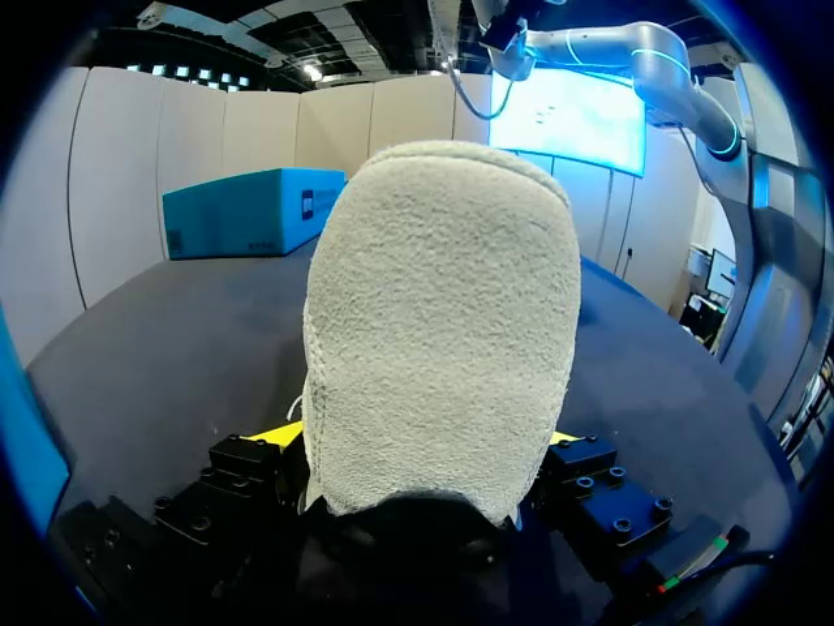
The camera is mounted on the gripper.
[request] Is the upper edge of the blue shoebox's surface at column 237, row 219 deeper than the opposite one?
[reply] No
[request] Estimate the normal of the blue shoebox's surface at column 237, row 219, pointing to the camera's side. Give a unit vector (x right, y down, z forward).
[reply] [-0.01, 0.49, -0.87]
